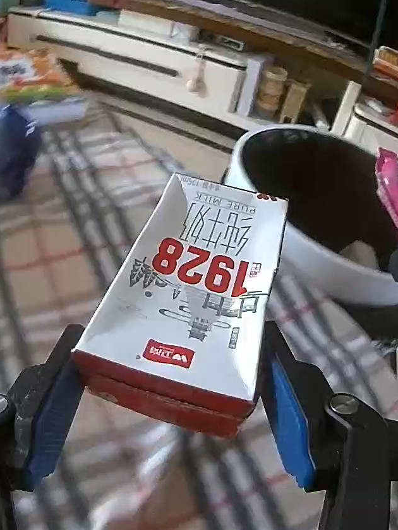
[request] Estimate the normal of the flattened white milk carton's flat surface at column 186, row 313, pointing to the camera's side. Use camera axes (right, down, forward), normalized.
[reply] [0.10, -0.67, -0.74]
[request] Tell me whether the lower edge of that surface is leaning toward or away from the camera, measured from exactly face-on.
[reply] Toward.
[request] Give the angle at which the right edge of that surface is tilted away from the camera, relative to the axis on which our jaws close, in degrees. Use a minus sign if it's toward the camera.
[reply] 2
